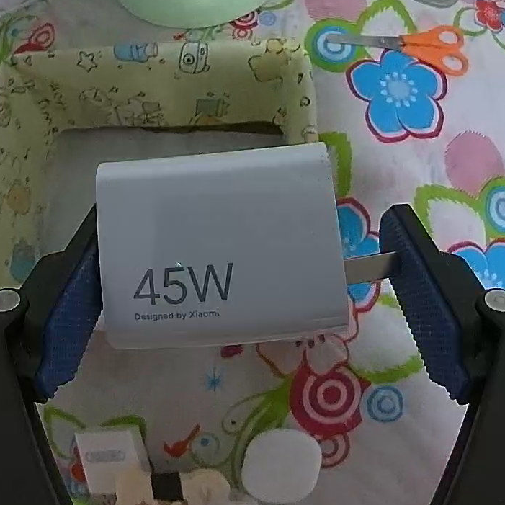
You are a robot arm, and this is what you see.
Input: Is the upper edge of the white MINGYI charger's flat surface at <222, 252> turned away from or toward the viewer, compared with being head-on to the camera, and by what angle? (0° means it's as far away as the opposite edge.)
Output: 1 degree toward.
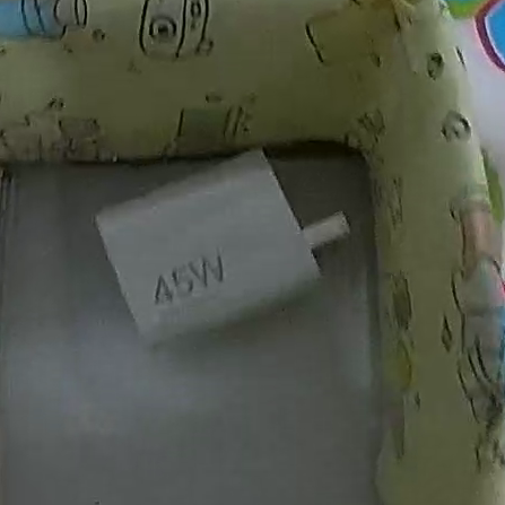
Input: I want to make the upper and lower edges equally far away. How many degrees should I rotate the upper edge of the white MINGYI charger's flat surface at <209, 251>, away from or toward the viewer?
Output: Turn it 9 degrees toward the viewer.
